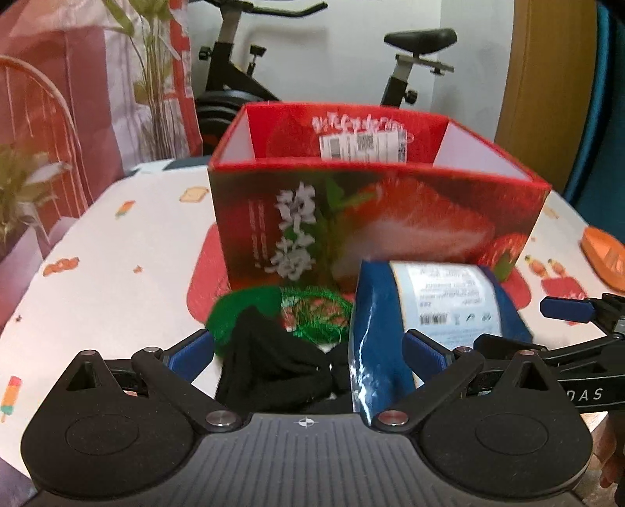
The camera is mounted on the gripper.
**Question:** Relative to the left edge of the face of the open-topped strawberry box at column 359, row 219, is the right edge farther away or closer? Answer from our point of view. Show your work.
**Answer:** Normal (right, down, forward): [0.08, 0.64, -0.77]
Result: Farther away

